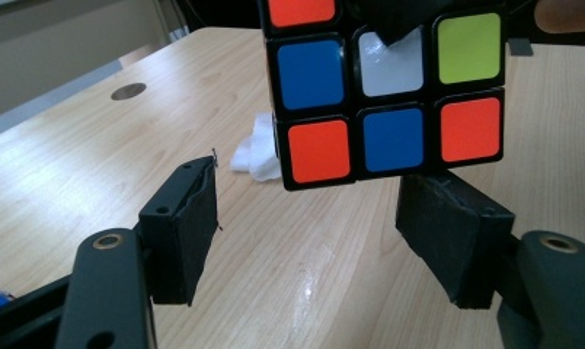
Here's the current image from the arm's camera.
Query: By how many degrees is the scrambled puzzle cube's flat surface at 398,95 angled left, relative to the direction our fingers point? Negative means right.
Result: 0
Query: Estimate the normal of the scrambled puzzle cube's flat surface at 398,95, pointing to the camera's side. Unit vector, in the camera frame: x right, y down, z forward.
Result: (0.05, 0.29, -0.96)
